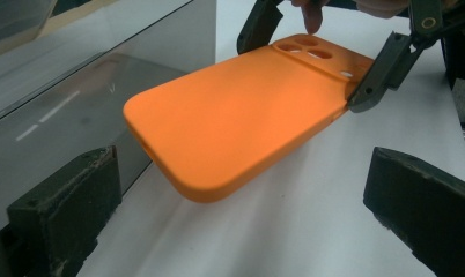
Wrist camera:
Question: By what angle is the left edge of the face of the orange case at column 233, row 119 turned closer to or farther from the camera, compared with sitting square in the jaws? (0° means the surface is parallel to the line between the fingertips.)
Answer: 0 degrees

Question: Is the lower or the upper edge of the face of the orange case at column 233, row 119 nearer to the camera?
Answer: the lower edge

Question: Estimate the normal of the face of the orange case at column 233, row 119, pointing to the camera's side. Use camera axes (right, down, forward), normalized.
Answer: x=0.04, y=-0.70, z=-0.72

